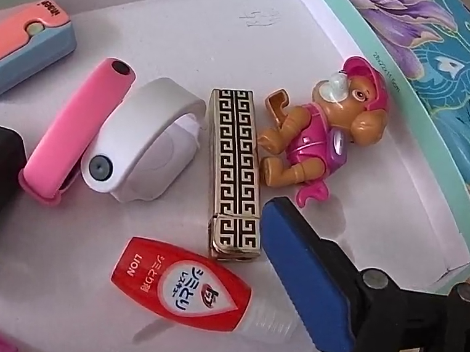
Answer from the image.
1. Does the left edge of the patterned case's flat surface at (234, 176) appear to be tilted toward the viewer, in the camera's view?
yes
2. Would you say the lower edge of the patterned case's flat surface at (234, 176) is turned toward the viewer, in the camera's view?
yes
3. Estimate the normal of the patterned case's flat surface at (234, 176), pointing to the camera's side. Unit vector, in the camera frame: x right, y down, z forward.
[0.19, -0.40, -0.90]
